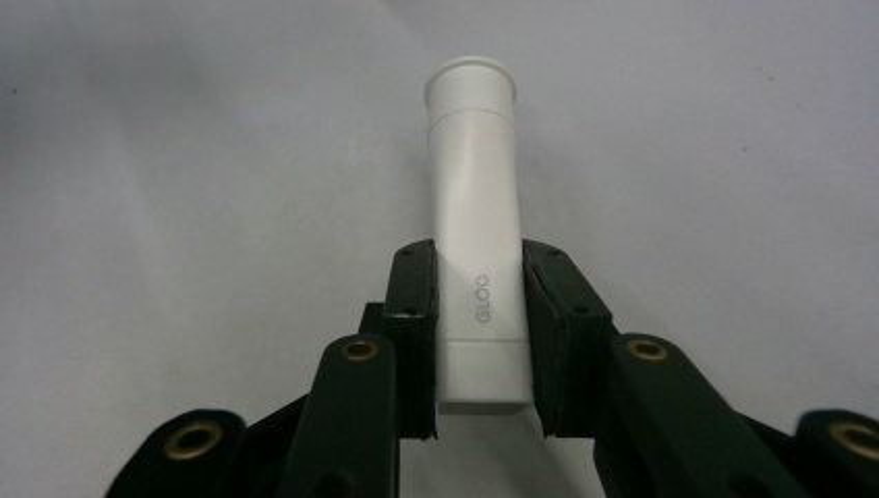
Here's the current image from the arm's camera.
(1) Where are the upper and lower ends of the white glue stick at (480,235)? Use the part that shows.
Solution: (471,56) and (488,412)
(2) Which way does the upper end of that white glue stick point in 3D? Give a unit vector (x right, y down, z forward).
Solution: x=-0.01, y=-0.92, z=0.39
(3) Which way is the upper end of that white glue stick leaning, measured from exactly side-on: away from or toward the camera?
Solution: Away from the camera
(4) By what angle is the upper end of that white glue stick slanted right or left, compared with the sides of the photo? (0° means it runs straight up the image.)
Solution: 3 deg left
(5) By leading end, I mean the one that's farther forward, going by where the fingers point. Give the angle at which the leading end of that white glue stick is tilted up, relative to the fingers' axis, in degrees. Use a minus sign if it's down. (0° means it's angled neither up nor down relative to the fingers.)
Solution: 49
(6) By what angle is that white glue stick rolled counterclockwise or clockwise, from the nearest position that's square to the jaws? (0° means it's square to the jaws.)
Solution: 1 deg counterclockwise
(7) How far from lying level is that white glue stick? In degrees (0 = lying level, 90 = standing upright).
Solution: 7 deg
